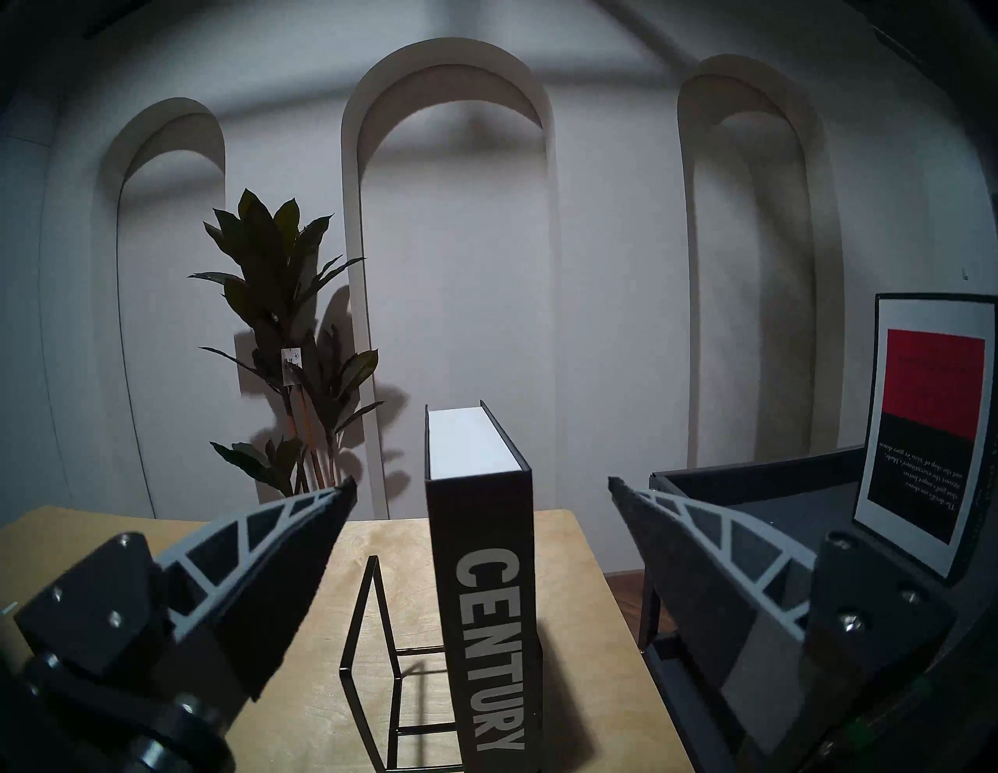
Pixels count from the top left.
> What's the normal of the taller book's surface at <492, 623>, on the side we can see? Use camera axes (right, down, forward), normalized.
(0.17, 0.16, -0.97)
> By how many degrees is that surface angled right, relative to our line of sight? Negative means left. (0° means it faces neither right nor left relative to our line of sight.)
12
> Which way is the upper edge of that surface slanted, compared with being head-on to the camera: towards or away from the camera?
towards the camera
